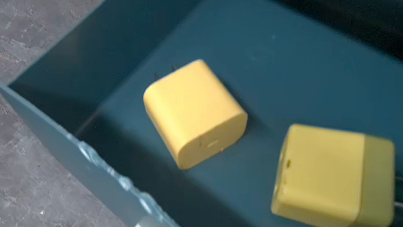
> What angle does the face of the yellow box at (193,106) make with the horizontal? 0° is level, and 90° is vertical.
6 deg
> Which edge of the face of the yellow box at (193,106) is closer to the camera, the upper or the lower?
the lower edge
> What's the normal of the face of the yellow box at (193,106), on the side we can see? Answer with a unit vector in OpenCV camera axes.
[-0.02, -0.54, -0.84]
